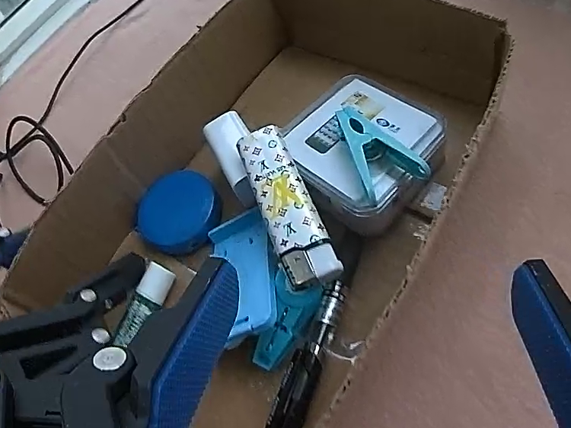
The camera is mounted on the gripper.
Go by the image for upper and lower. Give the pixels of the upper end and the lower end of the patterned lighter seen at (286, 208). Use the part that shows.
(254, 131) and (320, 284)
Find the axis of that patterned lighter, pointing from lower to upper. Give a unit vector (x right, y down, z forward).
(-0.34, -0.81, 0.47)
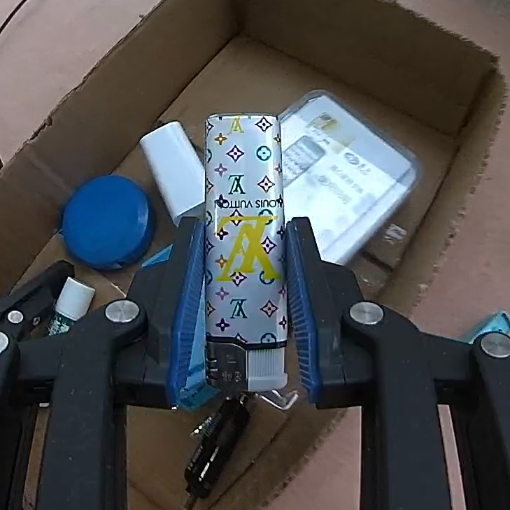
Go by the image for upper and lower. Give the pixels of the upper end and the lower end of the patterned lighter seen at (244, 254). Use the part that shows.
(240, 114) and (249, 393)
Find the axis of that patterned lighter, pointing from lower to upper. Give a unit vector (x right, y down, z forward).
(-0.04, -1.00, 0.06)
